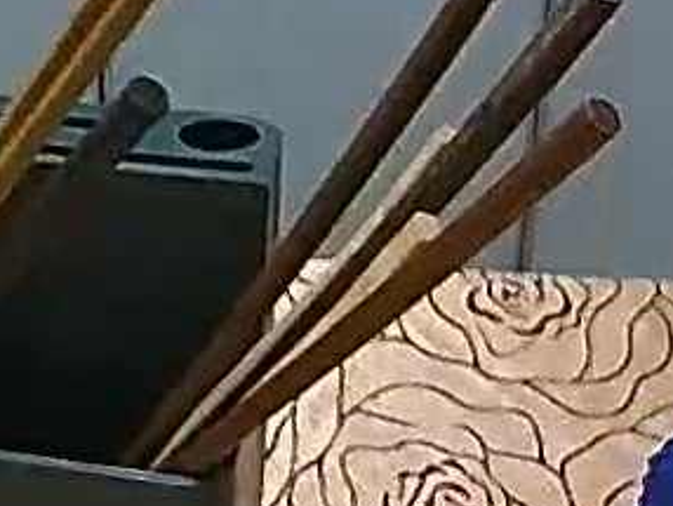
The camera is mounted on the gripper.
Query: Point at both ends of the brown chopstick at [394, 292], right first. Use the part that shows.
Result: [611, 103] and [170, 473]
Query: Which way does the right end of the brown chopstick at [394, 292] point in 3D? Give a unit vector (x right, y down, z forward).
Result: x=0.55, y=-0.50, z=-0.67
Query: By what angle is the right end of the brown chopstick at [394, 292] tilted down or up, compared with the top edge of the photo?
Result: 40 degrees up
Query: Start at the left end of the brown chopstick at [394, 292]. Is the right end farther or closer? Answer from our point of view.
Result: closer
